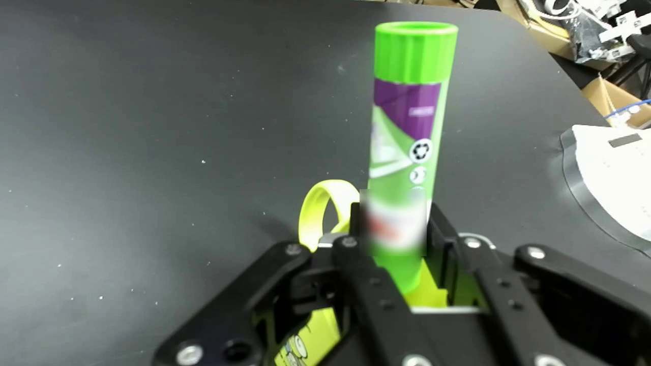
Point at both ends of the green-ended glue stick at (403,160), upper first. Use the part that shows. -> (416,21) and (390,291)
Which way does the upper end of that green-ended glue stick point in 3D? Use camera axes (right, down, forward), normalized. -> x=0.00, y=-0.90, z=-0.43
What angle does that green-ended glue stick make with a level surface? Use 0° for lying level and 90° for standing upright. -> 53°
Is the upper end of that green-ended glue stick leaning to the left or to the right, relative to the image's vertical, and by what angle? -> to the right by 5°
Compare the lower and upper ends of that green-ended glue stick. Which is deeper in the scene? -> the lower end
